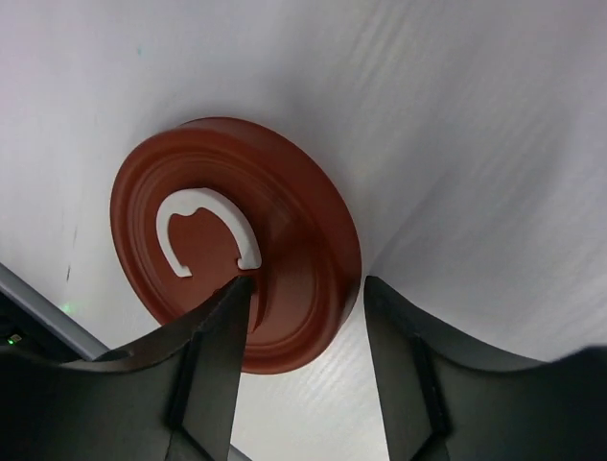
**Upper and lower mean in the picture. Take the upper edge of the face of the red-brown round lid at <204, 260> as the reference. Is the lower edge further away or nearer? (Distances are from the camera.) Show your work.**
Normal (right, down, forward): x=-0.40, y=0.39, z=-0.83
Result: Further away

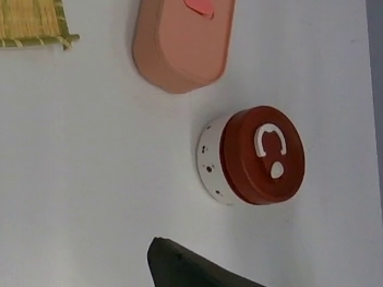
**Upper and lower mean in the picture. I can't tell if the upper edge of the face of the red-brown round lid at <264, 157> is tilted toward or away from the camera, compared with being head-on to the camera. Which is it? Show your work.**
Normal (right, down, forward): x=0.67, y=-0.23, z=-0.71
Result: Away

